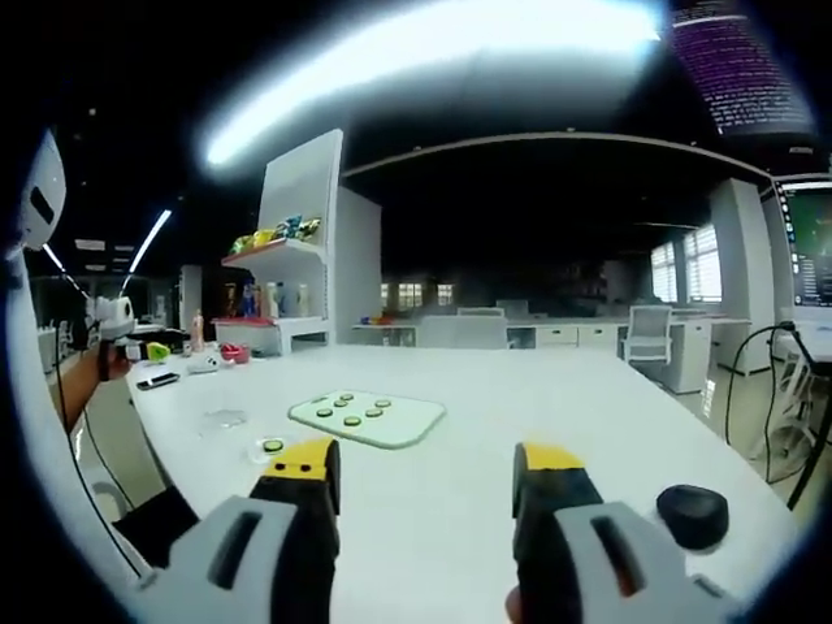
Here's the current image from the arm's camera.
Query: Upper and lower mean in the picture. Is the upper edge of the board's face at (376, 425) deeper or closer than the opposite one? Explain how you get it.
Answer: Normal (right, down, forward): (-0.03, -1.00, -0.03)
Result: deeper
